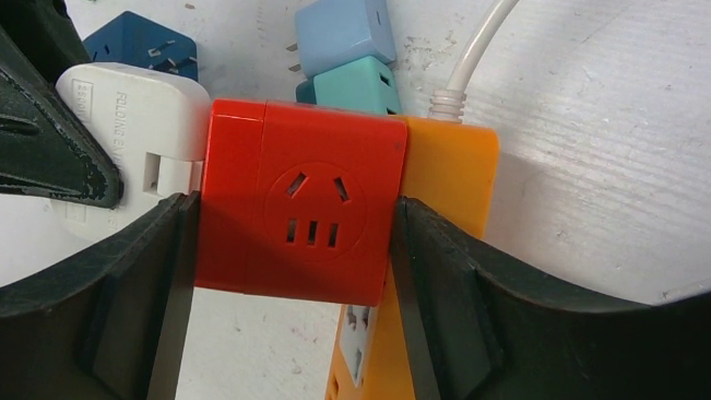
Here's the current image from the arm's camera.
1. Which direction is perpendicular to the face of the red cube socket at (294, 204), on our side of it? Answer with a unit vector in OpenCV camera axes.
[0.18, 0.19, -0.97]
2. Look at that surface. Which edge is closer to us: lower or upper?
the upper edge
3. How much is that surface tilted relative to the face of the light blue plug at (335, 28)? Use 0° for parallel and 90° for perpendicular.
44°
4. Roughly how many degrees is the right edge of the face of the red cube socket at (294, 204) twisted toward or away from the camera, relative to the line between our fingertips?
away from the camera by 4°
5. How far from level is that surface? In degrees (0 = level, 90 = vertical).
43°
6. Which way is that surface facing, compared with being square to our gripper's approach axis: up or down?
up
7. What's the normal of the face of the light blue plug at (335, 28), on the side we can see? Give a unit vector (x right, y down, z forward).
[-0.50, -0.10, -0.86]
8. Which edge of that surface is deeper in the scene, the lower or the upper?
the upper edge
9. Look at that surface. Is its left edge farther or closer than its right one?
farther
